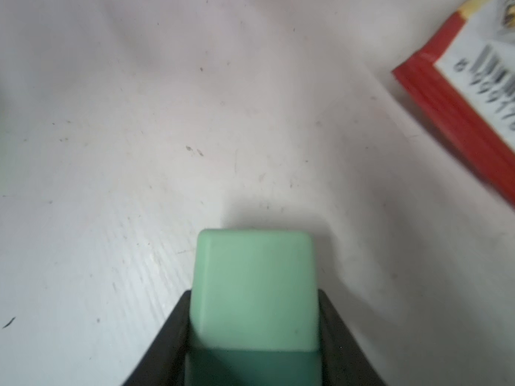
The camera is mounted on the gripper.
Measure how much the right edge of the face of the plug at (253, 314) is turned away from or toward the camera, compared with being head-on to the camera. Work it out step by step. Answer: Normal (right, down, forward): x=0.03, y=-0.26, z=-0.96
Result: 1 degree away
